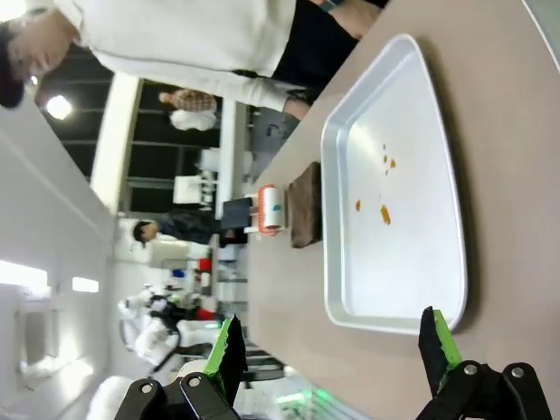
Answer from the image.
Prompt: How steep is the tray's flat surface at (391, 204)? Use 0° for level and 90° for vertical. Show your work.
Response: Normal (right, down, forward): [-0.96, -0.06, -0.29]
Up: [-0.96, -0.05, -0.29]
Result: 1 degree

